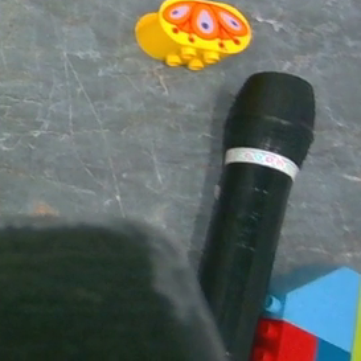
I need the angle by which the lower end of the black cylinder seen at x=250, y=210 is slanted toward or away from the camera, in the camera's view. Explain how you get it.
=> Ends: lower x=217, y=353; upper x=282, y=72
Axis, upper to lower (right, down, forward): x=-0.26, y=0.92, z=-0.27
Result: toward by 16°
